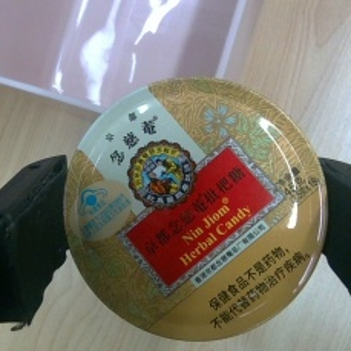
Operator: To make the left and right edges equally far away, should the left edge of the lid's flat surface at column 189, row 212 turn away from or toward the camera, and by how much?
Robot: 0 degrees
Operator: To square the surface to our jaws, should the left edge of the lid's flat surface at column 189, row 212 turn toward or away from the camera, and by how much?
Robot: Turn it 5 degrees toward the camera
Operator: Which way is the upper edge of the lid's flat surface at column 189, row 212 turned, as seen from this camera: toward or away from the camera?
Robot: Toward the camera
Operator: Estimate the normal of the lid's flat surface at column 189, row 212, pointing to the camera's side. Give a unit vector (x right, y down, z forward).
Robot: (-0.04, 0.10, -0.99)
